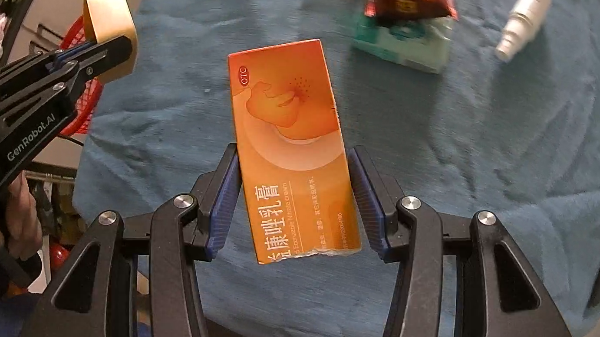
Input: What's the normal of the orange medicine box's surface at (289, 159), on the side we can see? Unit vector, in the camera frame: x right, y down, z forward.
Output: (0.06, -0.04, -1.00)
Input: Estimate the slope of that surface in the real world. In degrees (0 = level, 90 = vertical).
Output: 15°.
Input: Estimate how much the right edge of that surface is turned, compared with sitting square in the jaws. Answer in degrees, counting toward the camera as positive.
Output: -2
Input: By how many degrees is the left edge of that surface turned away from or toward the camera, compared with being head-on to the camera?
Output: Toward the camera by 1°.
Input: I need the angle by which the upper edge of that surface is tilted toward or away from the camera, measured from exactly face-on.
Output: Away from the camera by 4°.
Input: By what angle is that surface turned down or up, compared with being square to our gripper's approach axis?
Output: Up by 36°.
